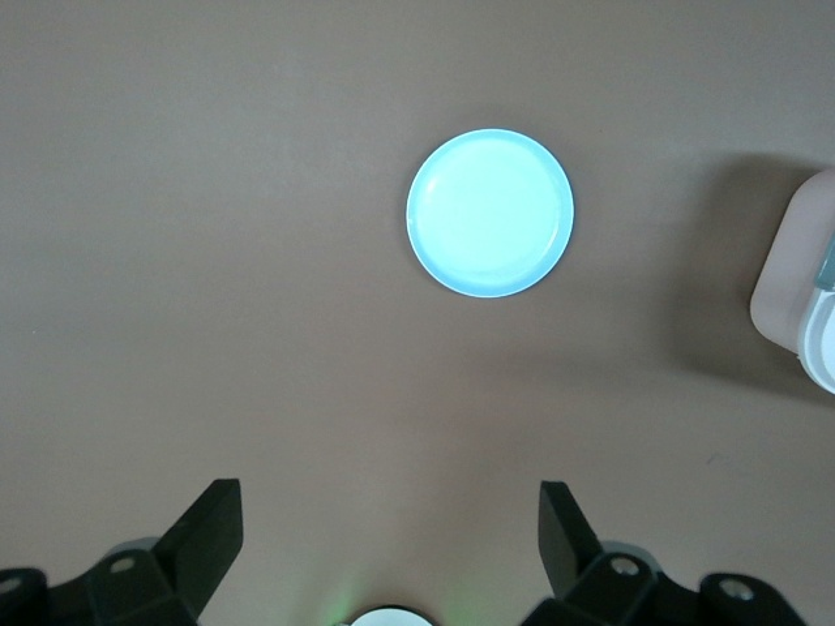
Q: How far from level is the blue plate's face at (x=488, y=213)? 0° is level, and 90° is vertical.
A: 1 degree
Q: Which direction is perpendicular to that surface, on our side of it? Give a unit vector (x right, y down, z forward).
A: (-0.08, 0.22, -0.97)
